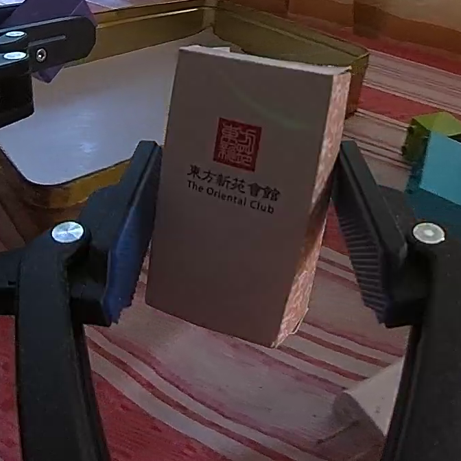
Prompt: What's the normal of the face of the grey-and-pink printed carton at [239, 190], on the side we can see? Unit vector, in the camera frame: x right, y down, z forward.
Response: [-0.36, 0.31, -0.88]

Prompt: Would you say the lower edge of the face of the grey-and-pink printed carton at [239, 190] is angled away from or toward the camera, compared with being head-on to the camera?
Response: Away from the camera.

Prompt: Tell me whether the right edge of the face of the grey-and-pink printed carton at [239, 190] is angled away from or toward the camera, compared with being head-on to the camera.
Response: Toward the camera.

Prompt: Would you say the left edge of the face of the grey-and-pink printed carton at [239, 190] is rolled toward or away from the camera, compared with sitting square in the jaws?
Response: Away from the camera.

